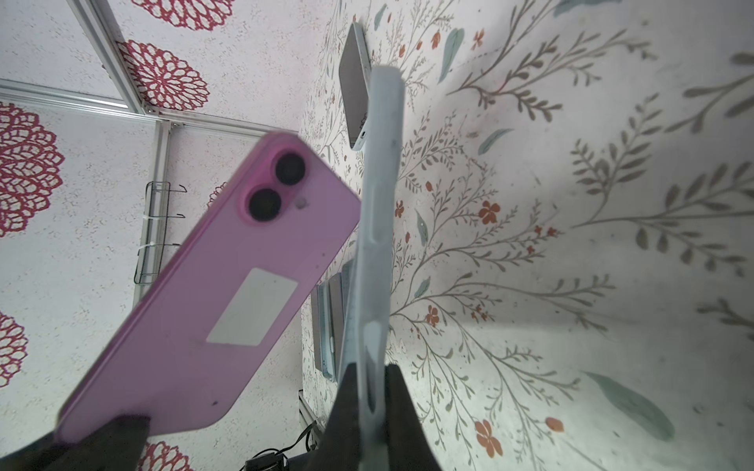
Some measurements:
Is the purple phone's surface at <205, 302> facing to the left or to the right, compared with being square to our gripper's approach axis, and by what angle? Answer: Right by 35°.
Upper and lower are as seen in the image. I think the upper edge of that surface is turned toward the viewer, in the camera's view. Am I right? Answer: Yes.
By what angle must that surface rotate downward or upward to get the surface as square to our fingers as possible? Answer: Turn it up by 6°.
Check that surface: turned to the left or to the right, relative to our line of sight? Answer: Right.
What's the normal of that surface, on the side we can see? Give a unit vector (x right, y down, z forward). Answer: x=0.58, y=0.45, z=-0.67
